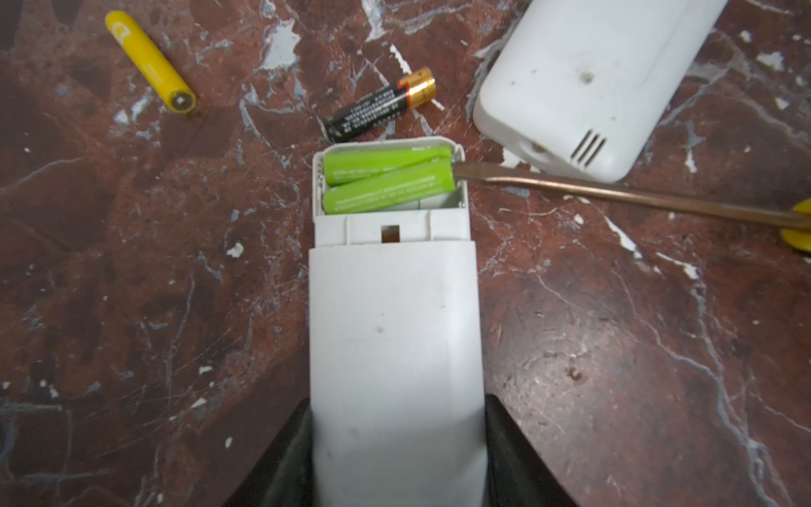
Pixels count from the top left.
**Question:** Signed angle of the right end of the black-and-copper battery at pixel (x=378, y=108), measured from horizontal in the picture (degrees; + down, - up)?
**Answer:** -27

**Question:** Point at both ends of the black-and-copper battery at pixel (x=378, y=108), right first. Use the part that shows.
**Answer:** (x=434, y=79) and (x=324, y=136)

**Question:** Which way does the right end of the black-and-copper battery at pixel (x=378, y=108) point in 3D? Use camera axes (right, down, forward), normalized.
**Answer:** [0.91, -0.41, -0.04]

